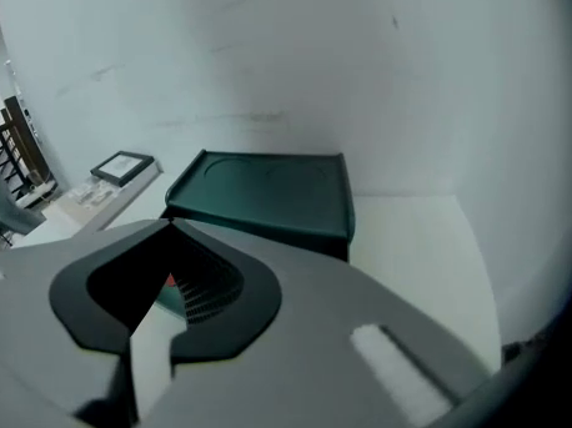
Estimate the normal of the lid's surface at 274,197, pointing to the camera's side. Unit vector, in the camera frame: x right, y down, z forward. x=0.05, y=-0.60, z=-0.80
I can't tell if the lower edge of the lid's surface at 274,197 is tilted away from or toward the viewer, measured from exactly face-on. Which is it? toward
